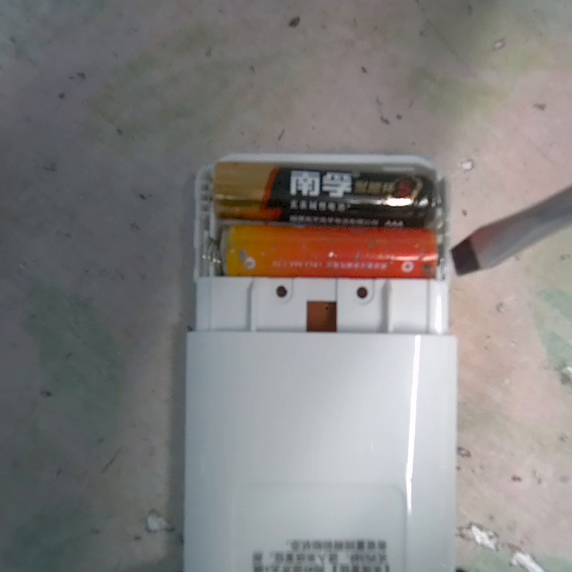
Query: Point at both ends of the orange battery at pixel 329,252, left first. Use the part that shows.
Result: 221,250 and 438,255
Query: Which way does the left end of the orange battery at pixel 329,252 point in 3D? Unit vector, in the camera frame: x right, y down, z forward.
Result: x=-1.00, y=-0.02, z=0.08
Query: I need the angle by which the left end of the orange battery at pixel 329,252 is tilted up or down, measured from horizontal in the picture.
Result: Up by 1 degree.
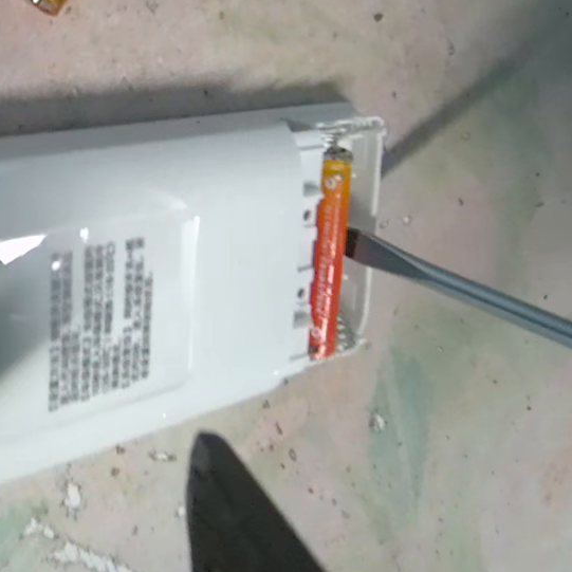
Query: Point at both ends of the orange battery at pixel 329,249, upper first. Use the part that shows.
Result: 339,143 and 319,361
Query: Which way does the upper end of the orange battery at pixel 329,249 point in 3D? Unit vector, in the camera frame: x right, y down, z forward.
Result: x=0.14, y=-0.94, z=-0.31
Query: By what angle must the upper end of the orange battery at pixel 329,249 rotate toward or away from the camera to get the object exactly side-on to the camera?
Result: Turn it away from the camera by 16 degrees.
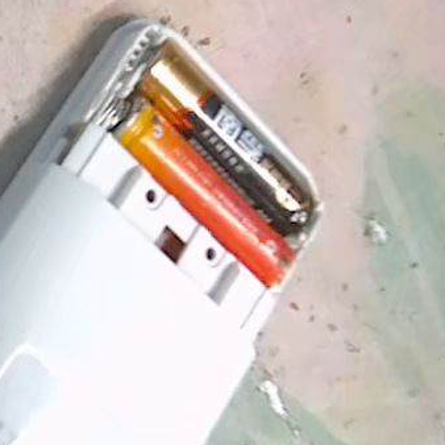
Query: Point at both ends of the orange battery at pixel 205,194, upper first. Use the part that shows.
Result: 130,116 and 284,276
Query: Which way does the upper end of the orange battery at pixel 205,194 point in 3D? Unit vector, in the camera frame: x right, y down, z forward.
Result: x=-0.63, y=-0.62, z=-0.46
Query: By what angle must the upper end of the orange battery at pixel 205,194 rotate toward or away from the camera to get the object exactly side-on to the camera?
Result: Turn it away from the camera by 26 degrees.
